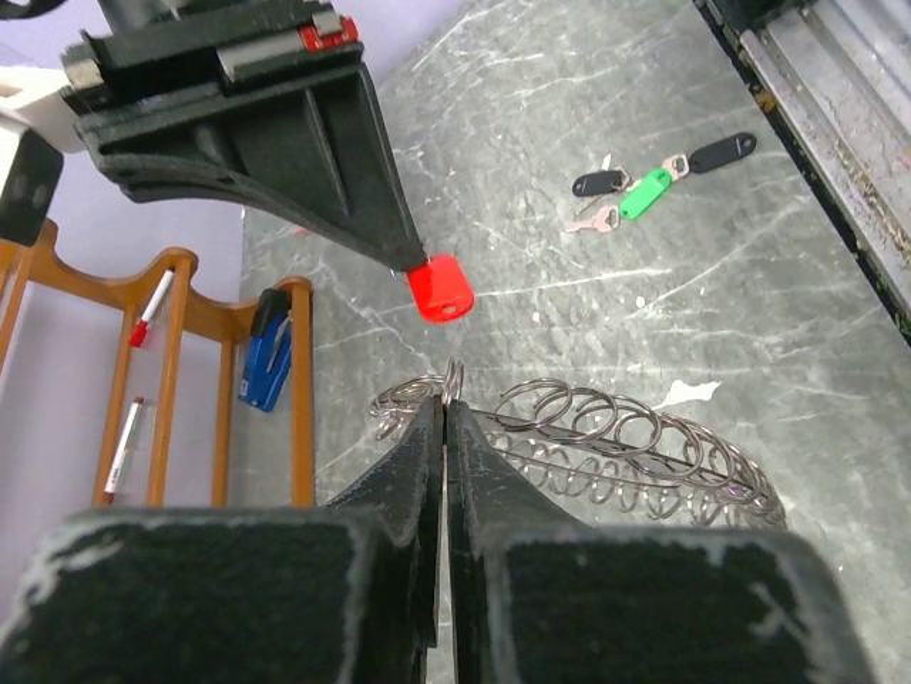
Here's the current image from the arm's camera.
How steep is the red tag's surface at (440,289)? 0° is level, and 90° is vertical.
24 degrees
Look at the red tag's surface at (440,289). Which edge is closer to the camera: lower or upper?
the lower edge
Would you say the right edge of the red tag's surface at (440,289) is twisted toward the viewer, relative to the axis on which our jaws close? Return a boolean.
true
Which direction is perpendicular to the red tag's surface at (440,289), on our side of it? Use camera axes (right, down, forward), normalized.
x=-0.33, y=-0.61, z=-0.72
